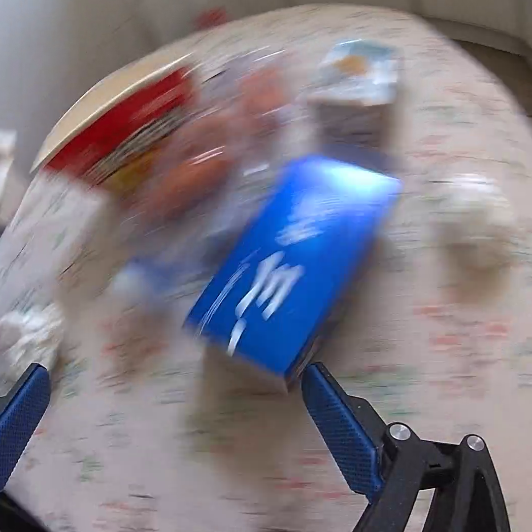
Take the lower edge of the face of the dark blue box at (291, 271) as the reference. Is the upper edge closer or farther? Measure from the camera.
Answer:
Farther
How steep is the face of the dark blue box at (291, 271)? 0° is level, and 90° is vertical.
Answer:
1°
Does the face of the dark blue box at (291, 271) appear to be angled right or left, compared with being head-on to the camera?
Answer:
Left
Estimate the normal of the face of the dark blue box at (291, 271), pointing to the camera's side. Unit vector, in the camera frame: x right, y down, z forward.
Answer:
x=-0.24, y=-0.44, z=-0.86
